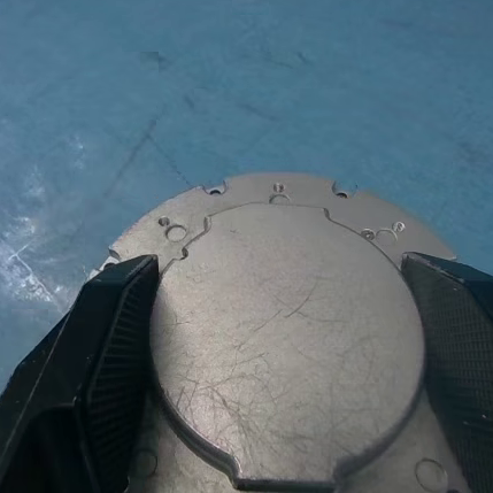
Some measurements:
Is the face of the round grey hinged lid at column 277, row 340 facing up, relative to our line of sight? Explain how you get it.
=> Normal (right, down, forward): x=-0.02, y=-0.61, z=-0.79
Result: Yes
